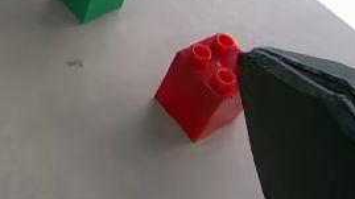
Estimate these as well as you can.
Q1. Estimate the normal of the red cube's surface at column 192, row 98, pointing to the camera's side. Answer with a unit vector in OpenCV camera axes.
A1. (-0.69, 0.34, -0.64)

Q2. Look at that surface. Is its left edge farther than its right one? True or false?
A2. true

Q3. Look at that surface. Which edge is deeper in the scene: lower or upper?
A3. lower

